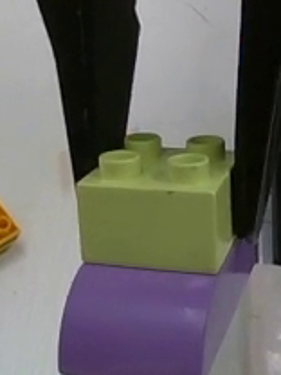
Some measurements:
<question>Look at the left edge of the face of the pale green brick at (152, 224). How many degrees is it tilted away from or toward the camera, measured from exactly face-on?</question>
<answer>20° away</answer>
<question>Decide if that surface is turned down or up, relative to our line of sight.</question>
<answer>Down</answer>
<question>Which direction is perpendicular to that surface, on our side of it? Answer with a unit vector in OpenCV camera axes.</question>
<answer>x=-0.33, y=0.34, z=-0.88</answer>
